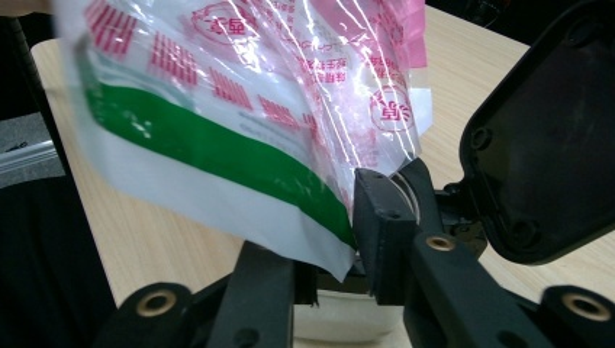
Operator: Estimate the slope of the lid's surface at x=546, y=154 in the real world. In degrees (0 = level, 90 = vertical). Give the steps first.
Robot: Normal (right, down, forward): x=-0.95, y=-0.27, z=-0.14
Up: x=0.06, y=-0.69, z=-0.72
Result: 77°
